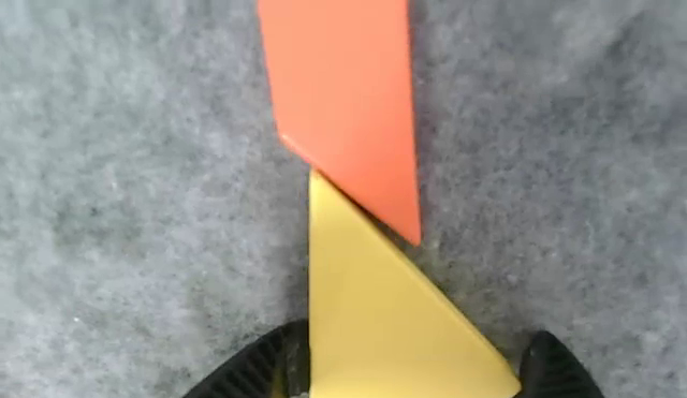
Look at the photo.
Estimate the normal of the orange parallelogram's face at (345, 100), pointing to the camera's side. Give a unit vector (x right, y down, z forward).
[0.00, 0.30, -0.95]
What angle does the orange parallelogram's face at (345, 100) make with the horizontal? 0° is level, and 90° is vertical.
3°
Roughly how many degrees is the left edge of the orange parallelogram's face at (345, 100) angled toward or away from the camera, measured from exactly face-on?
0°
